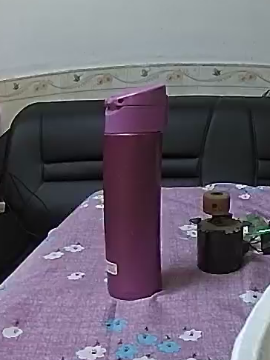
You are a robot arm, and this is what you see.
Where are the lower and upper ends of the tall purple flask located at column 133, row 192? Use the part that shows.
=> column 136, row 299 and column 138, row 85
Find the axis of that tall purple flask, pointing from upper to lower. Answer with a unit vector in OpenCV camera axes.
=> x=0.02, y=0.99, z=0.13
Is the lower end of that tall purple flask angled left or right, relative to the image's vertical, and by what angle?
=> 0°
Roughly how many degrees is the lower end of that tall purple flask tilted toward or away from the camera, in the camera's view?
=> 9° away from the camera
